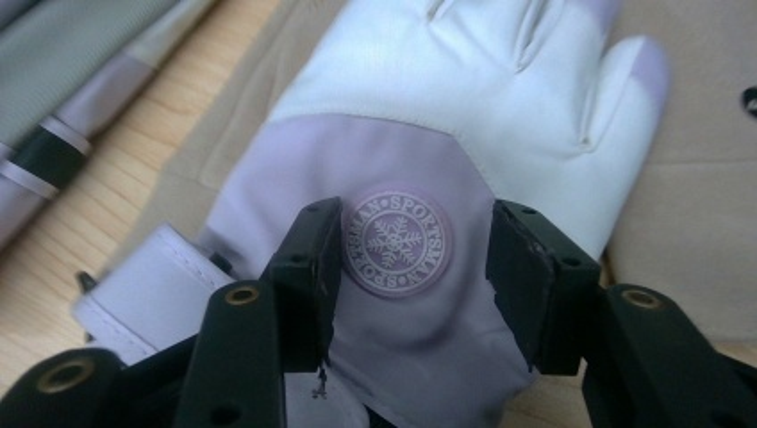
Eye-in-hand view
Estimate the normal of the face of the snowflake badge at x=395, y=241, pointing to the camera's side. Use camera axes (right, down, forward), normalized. [0.03, -0.10, -0.99]
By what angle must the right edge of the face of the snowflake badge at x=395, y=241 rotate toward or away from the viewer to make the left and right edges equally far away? Turn it toward the viewer by 4°
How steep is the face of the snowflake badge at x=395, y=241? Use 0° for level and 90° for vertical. 20°
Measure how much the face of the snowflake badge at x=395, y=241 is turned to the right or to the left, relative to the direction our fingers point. Right by 1°
